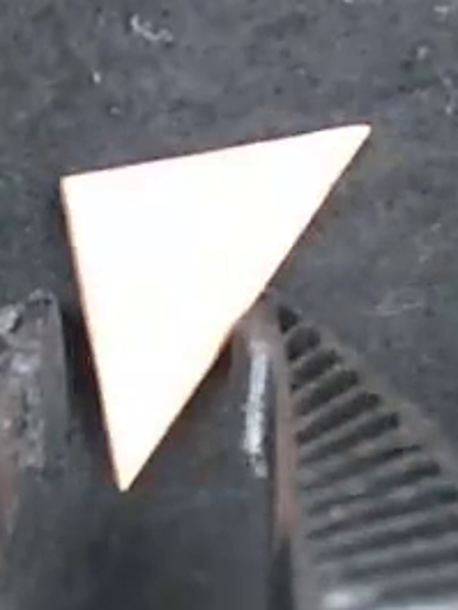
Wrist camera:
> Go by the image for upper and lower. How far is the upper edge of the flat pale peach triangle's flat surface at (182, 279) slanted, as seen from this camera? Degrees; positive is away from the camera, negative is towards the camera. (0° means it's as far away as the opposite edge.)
0
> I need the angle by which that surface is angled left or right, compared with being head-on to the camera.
Right by 6°.
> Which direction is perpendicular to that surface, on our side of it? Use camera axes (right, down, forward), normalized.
[0.15, 0.02, -0.99]
